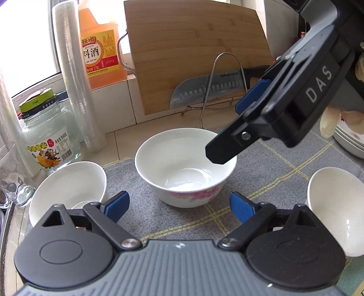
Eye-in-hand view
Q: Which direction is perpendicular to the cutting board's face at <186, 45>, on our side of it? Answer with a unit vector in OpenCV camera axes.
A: x=0.33, y=0.14, z=-0.93
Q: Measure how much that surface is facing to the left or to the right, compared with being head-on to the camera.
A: 23 degrees right
